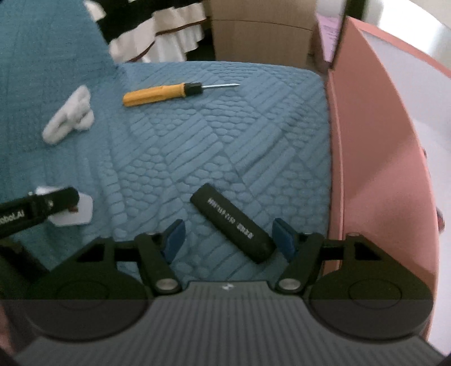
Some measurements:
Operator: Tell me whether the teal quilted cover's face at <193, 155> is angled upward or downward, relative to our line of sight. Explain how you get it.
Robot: Normal (right, down, forward): (-0.08, -0.42, -0.90)
Result: up
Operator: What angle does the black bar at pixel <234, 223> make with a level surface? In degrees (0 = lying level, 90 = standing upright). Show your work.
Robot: Ends: right <271, 256>; left <197, 189>
Axis, left to right (right, down, forward): (0.71, 0.61, -0.36)
Up: (-0.08, -0.42, -0.90)
Result: 1 degree
